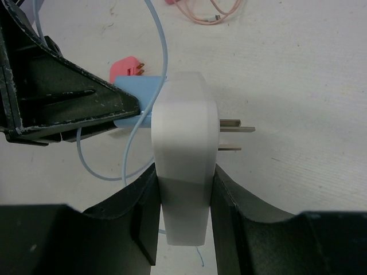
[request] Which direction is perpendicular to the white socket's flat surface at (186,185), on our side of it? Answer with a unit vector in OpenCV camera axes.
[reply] x=-0.02, y=0.60, z=-0.80
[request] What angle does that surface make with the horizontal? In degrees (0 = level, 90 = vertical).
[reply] 58°
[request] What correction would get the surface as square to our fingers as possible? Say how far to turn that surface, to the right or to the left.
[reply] 0°
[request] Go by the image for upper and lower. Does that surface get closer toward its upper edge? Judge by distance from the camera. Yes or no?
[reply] yes
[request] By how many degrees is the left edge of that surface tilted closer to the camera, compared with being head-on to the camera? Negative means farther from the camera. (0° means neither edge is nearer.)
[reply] 0
